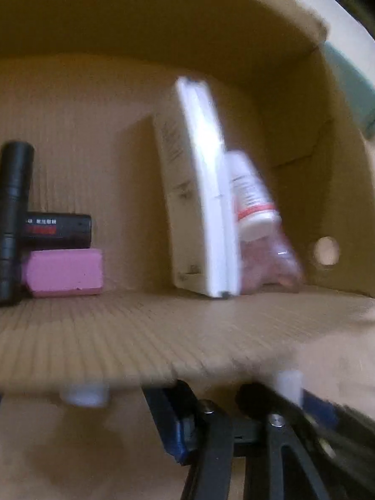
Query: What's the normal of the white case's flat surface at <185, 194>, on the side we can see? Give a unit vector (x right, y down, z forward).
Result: x=-0.86, y=0.06, z=-0.51
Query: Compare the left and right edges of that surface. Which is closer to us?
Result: Right
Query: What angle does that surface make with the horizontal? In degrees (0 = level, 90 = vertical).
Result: 90 degrees
